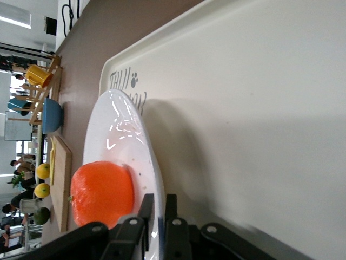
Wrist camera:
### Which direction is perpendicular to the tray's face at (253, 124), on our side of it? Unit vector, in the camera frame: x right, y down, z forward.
(-0.81, -0.06, -0.58)

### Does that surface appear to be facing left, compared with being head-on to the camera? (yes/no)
yes

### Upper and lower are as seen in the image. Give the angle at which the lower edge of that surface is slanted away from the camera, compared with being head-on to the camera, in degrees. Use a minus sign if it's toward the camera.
-5

